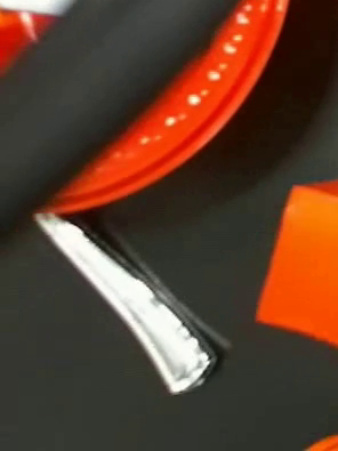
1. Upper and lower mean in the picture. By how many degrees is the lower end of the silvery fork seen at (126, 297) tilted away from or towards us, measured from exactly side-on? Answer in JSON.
{"direction": "towards", "degrees": 13}
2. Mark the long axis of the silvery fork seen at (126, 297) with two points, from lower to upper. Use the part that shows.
(205, 380) and (44, 210)
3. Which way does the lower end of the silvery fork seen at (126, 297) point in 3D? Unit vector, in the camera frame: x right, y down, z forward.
(0.61, 0.75, -0.25)
